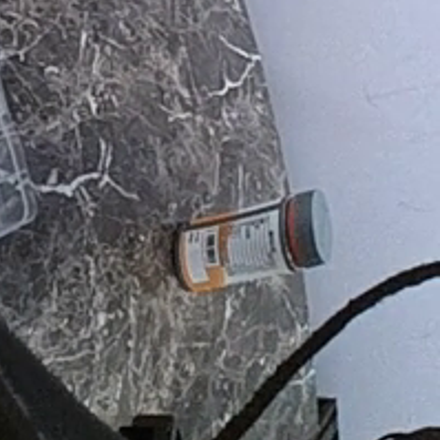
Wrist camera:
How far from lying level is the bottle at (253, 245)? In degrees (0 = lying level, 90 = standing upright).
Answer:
89°
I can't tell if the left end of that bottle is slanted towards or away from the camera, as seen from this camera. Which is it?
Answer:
away from the camera
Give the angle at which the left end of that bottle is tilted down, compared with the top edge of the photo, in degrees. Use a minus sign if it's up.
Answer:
14
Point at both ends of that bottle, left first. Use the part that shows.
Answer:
(174, 262) and (331, 224)
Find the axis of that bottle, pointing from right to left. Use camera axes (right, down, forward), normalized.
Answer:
[-0.90, 0.18, 0.39]
